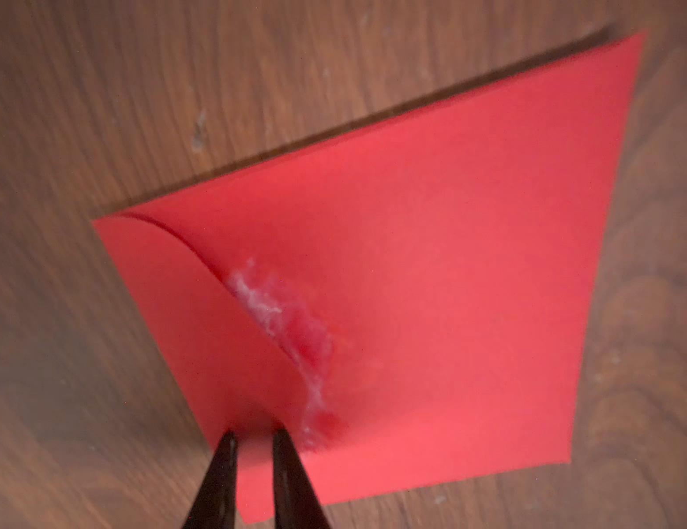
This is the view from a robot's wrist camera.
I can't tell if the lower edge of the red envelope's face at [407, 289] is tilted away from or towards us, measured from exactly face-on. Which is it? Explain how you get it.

Normal (right, down, forward): [0.25, 0.38, -0.89]
Result: away

